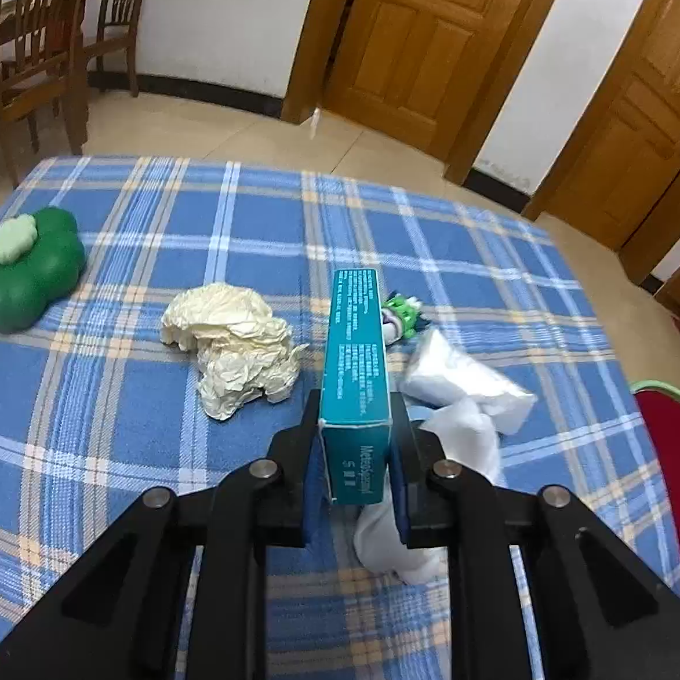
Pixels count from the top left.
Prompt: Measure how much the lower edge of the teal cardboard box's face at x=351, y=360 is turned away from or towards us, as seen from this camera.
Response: towards by 43 degrees

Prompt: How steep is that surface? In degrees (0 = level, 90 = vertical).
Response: 21 degrees

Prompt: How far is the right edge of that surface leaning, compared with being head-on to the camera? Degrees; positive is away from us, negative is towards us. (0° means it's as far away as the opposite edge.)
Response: -4

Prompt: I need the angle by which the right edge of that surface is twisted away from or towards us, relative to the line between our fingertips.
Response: towards by 3 degrees

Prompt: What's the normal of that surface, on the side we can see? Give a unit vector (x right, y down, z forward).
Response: x=-0.07, y=-0.72, z=-0.69

